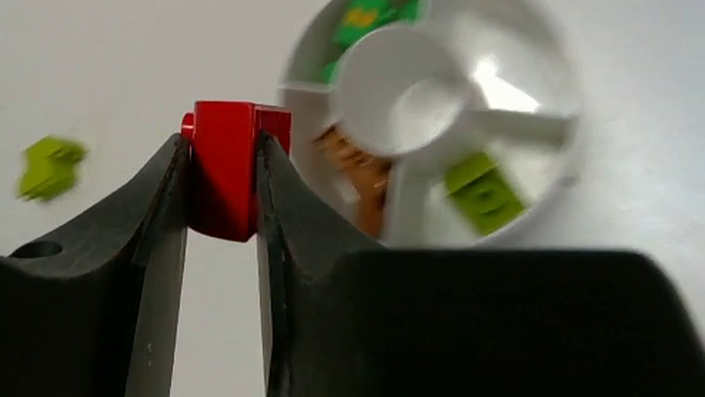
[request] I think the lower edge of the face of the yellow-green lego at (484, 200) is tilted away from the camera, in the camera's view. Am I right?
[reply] Nope
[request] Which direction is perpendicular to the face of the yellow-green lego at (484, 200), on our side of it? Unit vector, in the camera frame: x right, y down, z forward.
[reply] (-0.12, -0.26, -0.96)
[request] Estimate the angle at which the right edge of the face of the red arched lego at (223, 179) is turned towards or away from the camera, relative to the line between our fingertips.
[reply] Towards by 21°
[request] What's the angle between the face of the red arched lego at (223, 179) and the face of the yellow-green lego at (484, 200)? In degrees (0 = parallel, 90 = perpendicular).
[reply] 12°
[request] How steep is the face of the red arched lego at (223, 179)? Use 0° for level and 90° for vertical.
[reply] 10°
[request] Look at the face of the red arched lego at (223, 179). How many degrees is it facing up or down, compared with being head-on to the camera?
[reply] Up by 6°
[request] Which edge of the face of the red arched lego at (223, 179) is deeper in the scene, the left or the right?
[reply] Left
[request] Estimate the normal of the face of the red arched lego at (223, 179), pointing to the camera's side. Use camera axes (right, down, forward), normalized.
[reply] (-0.18, -0.06, -0.98)
